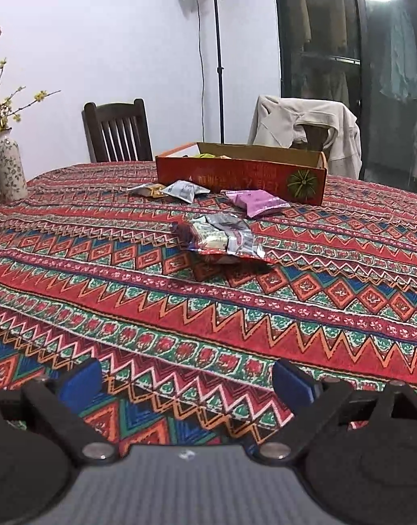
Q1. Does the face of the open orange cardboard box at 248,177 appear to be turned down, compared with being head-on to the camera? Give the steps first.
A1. Normal (right, down, forward): x=-0.32, y=0.51, z=-0.80
Result: Yes.

